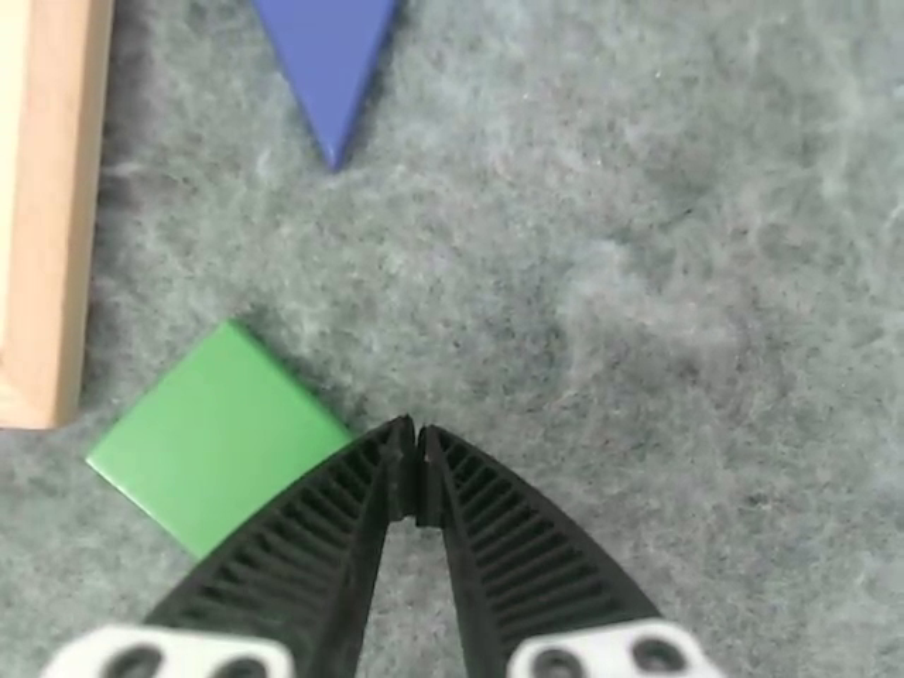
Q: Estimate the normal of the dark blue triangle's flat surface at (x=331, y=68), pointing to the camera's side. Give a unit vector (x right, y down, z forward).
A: (0.16, 0.13, -0.98)
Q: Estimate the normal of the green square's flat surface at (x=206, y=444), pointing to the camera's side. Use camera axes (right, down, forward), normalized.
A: (0.10, 0.03, -0.99)
